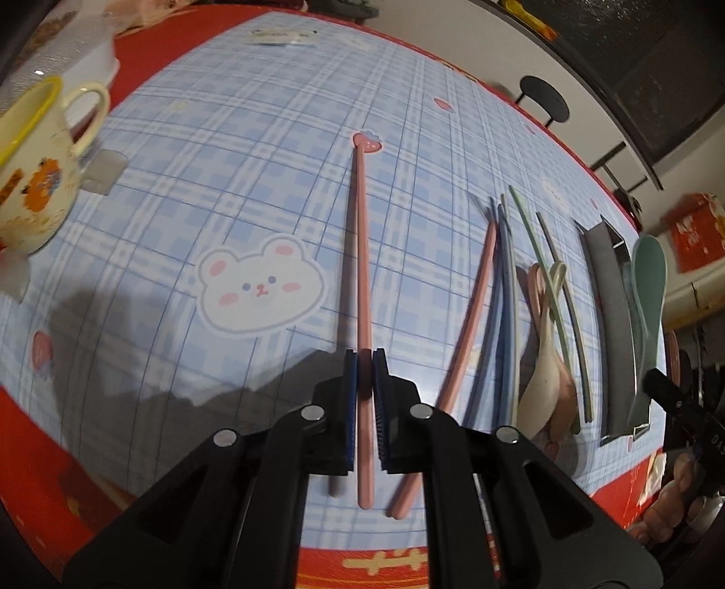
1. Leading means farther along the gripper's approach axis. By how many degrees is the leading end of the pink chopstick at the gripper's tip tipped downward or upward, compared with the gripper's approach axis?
48 deg up
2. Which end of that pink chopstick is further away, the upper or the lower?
Upper
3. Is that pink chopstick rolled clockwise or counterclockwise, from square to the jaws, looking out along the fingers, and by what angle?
1 deg CCW
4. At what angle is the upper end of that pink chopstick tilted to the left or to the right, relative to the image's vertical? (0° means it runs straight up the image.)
1 deg left
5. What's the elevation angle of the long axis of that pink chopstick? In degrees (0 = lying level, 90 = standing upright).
6 deg
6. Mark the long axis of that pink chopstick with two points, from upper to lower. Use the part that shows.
(360, 143) and (367, 509)
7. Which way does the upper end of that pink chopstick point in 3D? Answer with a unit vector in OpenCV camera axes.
(-0.02, -0.90, 0.43)
